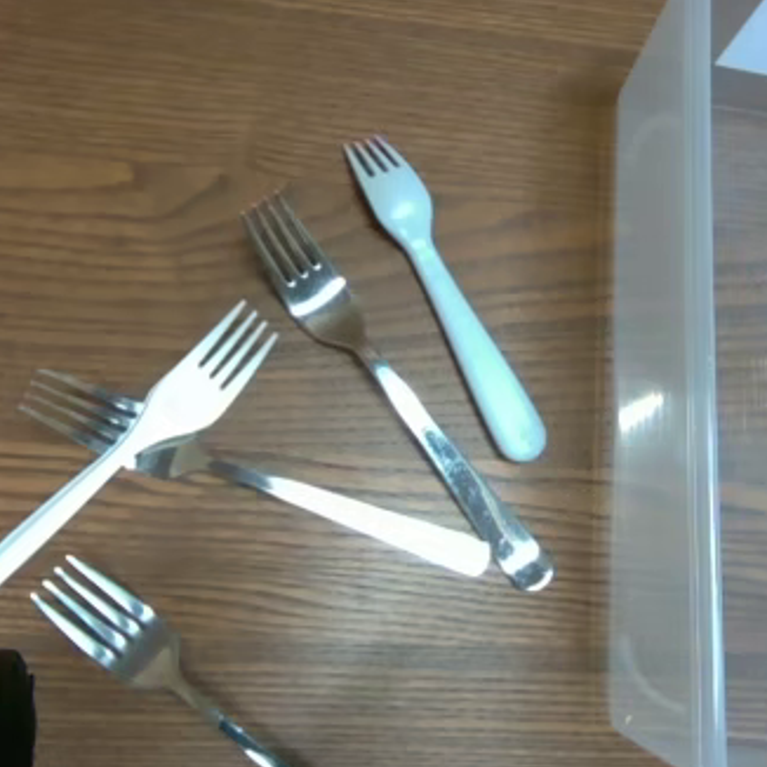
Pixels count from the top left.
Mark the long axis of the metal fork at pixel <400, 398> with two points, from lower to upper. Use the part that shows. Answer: <547, 584> and <250, 209>
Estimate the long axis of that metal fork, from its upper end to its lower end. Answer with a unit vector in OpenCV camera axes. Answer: x=0.61, y=0.78, z=-0.12
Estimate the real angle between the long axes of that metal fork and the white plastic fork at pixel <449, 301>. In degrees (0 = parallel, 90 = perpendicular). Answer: 12°
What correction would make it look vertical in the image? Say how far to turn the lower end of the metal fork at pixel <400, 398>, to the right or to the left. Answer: turn it to the left by 38°
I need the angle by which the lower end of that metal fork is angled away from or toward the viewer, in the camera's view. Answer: toward the viewer by 6°
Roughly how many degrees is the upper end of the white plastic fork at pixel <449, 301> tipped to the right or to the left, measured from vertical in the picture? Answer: to the left by 27°
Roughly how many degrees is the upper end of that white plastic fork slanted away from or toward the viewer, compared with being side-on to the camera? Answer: away from the viewer by 14°
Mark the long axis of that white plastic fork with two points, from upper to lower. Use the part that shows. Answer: <363, 135> and <531, 459>
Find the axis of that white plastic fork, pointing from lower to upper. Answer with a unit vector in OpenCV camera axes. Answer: x=-0.44, y=-0.88, z=0.18
